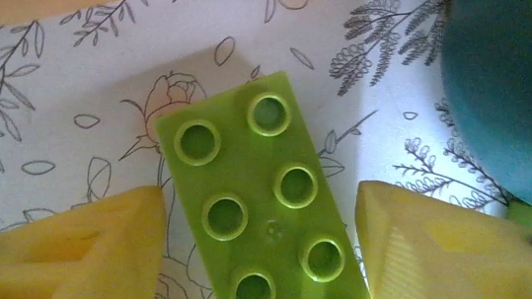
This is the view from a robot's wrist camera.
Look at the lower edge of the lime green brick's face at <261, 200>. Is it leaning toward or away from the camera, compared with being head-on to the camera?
Away
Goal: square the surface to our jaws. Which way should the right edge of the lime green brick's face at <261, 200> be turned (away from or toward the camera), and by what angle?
Turn it 8 degrees toward the camera
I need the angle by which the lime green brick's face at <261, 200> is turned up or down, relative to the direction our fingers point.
33 degrees up
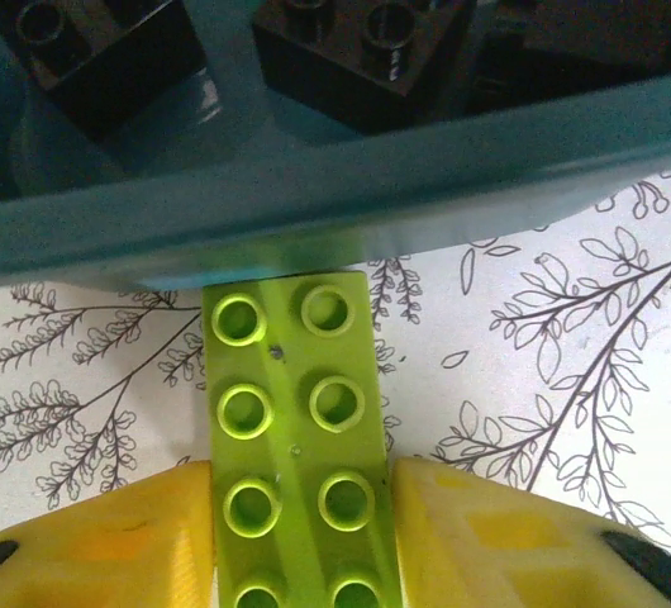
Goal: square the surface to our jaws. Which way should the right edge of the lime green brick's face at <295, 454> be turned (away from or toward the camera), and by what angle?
Turn it 1 degree away from the camera
